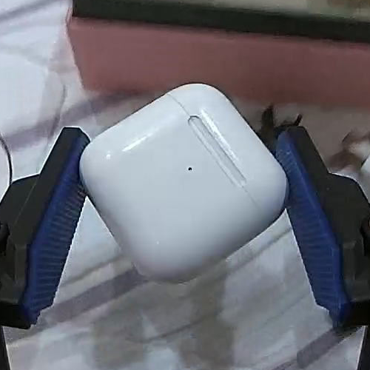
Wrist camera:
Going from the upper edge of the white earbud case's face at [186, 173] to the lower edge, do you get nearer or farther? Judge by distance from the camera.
Nearer

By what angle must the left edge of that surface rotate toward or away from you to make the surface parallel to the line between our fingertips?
Turn it toward me by 5 deg

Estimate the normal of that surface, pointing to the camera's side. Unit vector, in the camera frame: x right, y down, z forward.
(-0.06, -0.21, -0.97)

